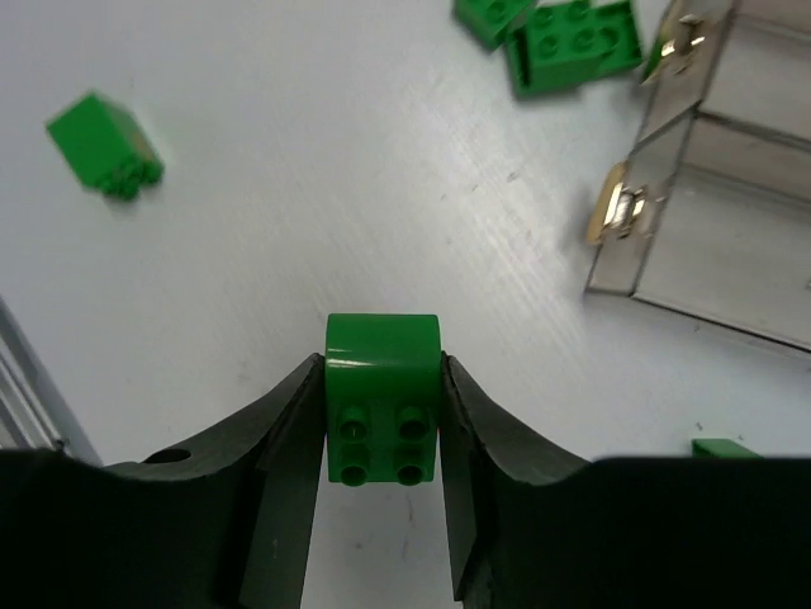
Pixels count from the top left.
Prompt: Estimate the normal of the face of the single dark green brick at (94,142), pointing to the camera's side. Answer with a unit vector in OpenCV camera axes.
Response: [-0.04, 0.05, -1.00]

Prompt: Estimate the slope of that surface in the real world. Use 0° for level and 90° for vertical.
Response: 2 deg

